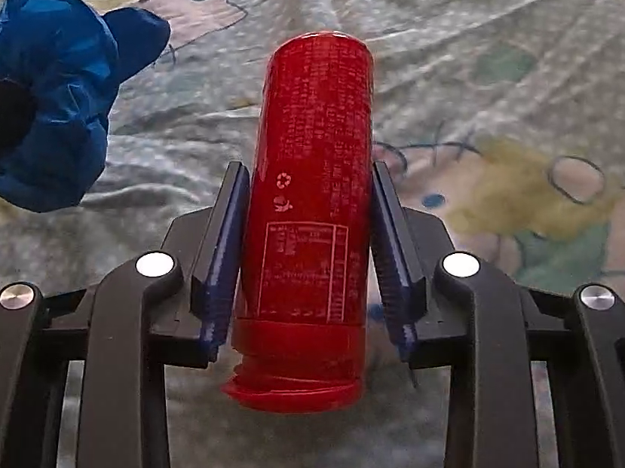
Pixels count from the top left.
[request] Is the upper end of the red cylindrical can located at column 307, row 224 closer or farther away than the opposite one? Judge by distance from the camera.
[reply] Farther away
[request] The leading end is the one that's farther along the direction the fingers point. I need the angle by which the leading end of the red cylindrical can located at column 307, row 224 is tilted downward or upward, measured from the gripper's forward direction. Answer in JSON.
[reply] {"direction": "up", "degrees": 45}
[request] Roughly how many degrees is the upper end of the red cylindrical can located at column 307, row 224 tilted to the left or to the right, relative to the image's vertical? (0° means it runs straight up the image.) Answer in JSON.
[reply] {"direction": "right", "degrees": 3}
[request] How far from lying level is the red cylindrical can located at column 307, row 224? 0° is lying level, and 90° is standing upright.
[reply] 11 deg
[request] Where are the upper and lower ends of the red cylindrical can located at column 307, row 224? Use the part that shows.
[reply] column 316, row 31 and column 298, row 413
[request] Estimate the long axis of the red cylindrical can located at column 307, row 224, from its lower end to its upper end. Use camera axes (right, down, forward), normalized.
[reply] [0.04, -0.99, 0.17]
